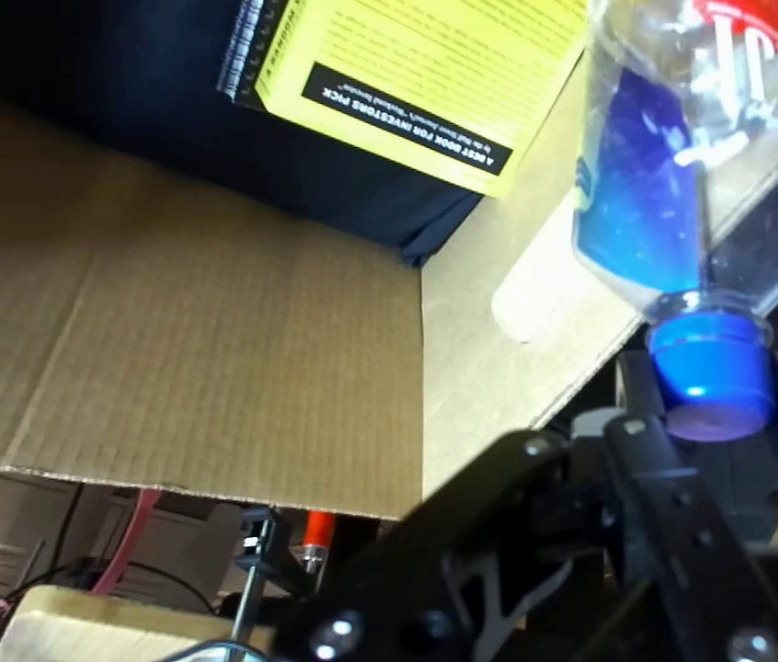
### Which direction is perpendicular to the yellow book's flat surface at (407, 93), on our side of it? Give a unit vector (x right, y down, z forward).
(0.13, 0.62, -0.77)

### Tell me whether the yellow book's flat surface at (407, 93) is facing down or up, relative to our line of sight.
Down

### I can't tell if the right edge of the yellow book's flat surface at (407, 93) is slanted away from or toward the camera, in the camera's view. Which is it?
Away

